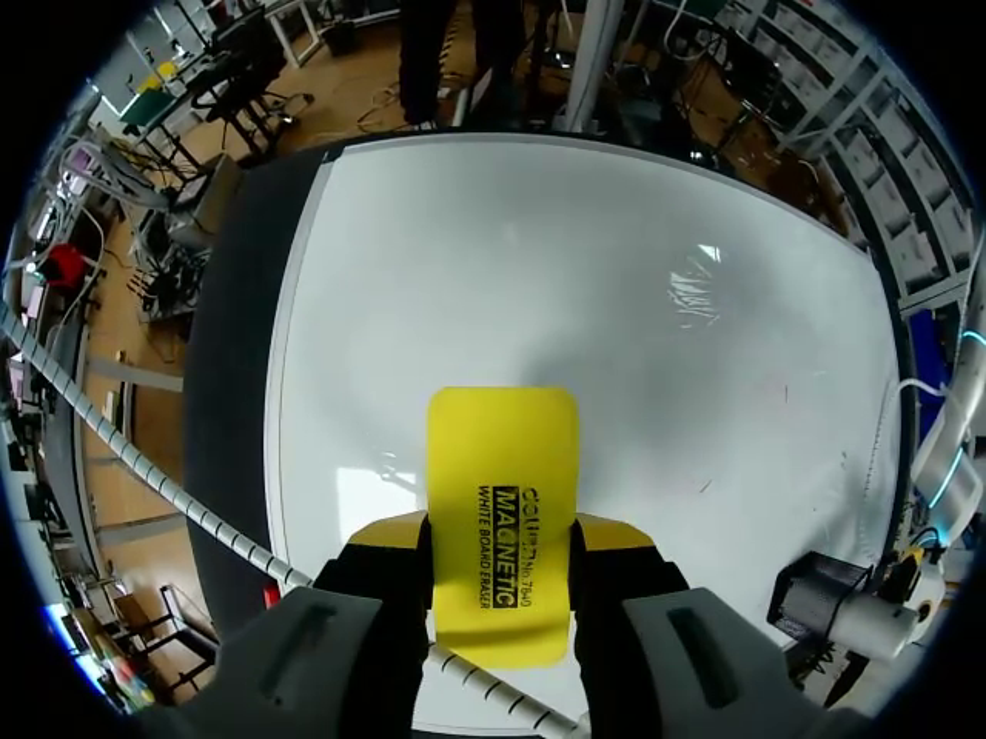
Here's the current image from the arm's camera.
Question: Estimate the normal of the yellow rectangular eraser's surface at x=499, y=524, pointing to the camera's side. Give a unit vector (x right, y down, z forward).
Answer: [0.03, -0.20, -0.98]

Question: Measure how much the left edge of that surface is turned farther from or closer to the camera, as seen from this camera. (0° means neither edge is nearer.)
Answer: 3 degrees closer to the camera

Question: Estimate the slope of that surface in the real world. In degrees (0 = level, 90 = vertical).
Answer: 3 degrees

